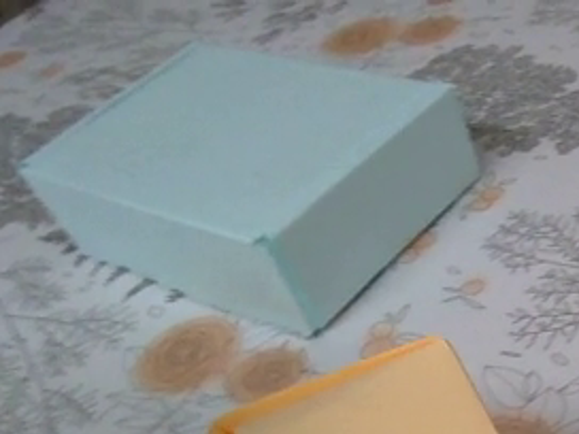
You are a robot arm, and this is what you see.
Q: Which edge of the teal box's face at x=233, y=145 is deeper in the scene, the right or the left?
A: Left
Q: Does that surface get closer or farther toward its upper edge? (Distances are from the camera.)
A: Farther
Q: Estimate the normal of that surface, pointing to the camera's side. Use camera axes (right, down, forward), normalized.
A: x=-0.43, y=-0.76, z=-0.48
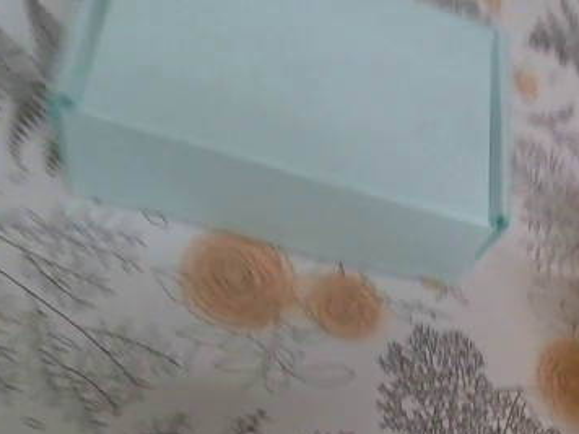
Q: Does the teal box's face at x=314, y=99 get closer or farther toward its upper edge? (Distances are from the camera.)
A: Farther
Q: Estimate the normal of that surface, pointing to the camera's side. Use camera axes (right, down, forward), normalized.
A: x=0.20, y=-0.53, z=-0.83
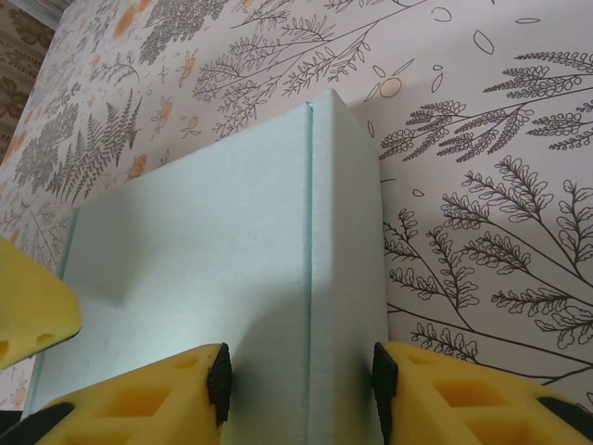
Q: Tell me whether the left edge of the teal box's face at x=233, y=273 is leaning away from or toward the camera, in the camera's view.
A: Away
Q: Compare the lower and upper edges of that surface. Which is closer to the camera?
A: Lower
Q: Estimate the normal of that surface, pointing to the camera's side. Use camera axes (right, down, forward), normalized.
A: x=-0.56, y=-0.28, z=-0.78
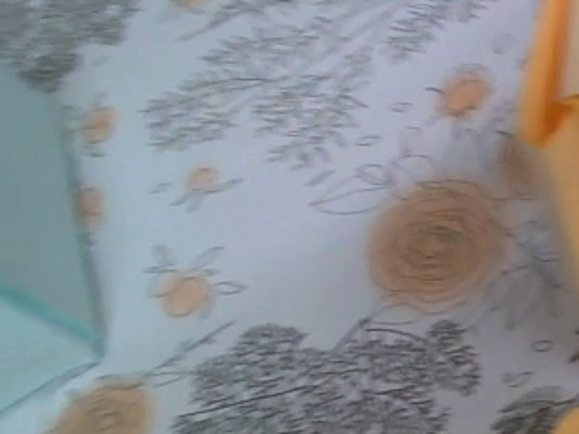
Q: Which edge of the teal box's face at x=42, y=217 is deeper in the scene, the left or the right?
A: Right
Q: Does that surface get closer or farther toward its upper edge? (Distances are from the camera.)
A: Farther
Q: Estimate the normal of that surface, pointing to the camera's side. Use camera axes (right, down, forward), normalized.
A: x=0.87, y=-0.46, z=-0.20
